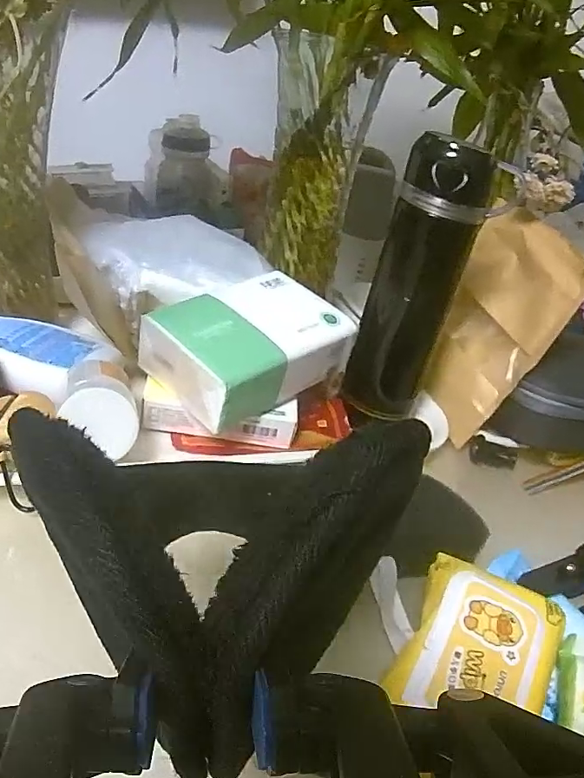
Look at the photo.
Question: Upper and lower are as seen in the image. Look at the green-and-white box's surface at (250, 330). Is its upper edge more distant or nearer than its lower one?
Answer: more distant

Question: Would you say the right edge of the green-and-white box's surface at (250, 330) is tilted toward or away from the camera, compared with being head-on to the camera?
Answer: away

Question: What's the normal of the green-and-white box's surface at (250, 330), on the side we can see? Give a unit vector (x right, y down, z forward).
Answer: x=0.23, y=-0.72, z=-0.65

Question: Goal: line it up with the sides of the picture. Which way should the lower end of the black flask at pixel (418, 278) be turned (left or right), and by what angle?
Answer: turn it 19 degrees right

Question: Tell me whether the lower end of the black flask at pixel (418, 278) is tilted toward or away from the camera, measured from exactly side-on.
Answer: away

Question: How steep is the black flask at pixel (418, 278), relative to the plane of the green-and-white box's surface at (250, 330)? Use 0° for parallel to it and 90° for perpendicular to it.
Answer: 80 degrees

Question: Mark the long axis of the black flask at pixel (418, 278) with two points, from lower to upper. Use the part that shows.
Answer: (369, 415) and (462, 140)

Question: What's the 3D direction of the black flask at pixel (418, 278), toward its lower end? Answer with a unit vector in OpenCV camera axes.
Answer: x=-0.24, y=0.83, z=0.51

